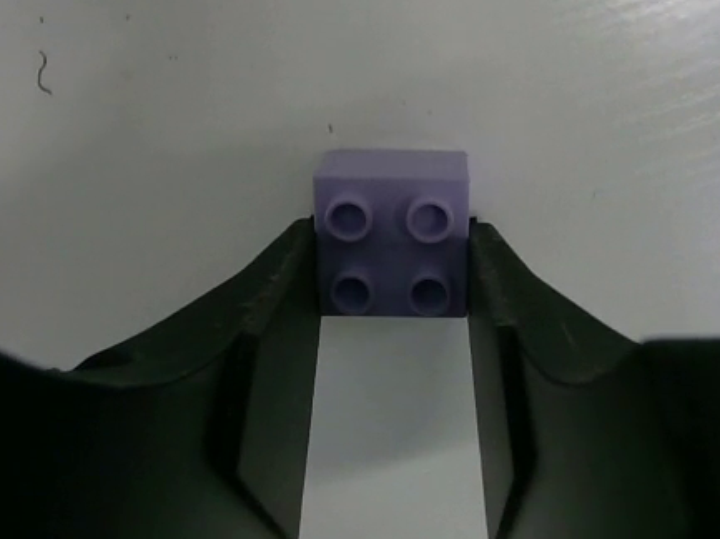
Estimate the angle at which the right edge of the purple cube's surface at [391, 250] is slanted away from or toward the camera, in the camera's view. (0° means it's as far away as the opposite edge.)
Toward the camera by 5°.
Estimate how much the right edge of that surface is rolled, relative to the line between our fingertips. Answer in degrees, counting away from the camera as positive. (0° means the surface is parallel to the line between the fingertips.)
-2
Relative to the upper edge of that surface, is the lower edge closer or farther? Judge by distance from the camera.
Farther.
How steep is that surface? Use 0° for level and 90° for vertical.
6°.
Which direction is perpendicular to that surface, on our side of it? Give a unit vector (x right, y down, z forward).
[-0.13, 0.35, -0.93]
